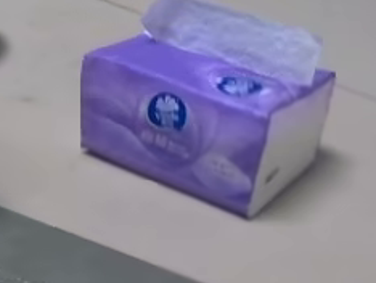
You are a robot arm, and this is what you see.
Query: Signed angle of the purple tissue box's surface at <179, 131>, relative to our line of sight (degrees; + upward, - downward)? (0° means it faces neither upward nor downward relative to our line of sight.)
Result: -15
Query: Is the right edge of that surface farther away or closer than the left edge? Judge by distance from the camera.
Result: Closer
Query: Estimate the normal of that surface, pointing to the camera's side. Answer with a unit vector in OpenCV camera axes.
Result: x=-0.52, y=0.23, z=-0.83
